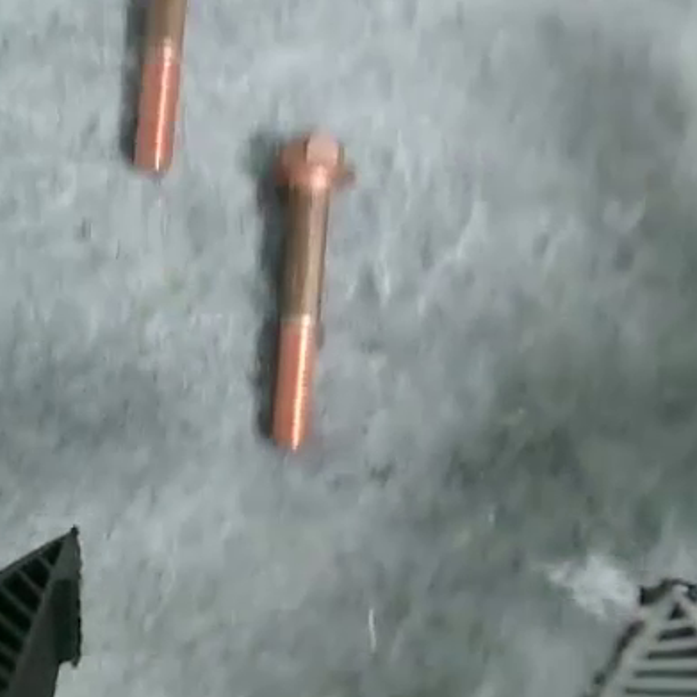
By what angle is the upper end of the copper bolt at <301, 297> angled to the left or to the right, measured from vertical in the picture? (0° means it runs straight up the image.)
6° to the right
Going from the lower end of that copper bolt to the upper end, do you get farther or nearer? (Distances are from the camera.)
Farther
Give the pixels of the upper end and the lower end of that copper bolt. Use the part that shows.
<317, 134> and <286, 449>
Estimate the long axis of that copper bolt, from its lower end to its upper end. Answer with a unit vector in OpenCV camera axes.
(0.08, -0.98, 0.16)
